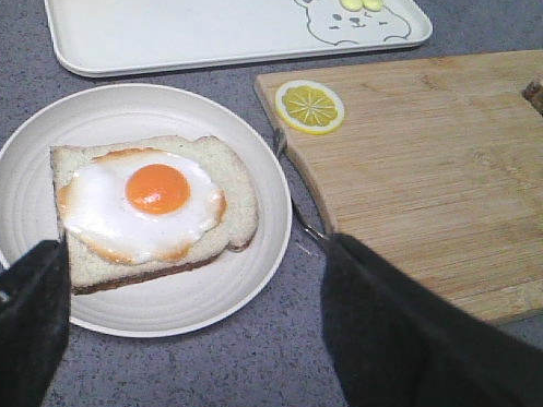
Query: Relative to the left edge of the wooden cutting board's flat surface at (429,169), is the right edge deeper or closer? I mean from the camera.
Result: deeper
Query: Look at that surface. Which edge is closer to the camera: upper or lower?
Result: lower
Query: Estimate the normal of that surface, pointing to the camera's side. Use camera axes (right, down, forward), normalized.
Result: (0.26, -0.55, -0.79)
